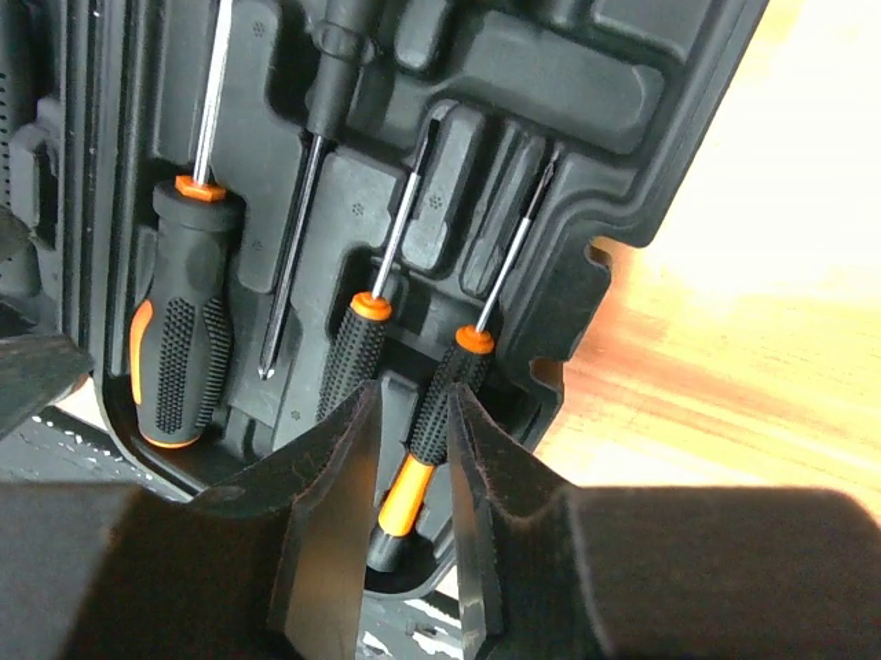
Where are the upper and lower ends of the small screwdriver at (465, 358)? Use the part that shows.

(555, 153) and (371, 568)

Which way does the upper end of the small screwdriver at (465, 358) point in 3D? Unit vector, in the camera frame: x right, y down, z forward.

[0.34, -0.84, -0.43]

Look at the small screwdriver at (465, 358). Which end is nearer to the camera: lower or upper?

upper

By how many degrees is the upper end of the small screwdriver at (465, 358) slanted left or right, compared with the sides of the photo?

24 deg right

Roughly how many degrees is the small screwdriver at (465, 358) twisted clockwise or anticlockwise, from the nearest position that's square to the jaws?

21 deg clockwise

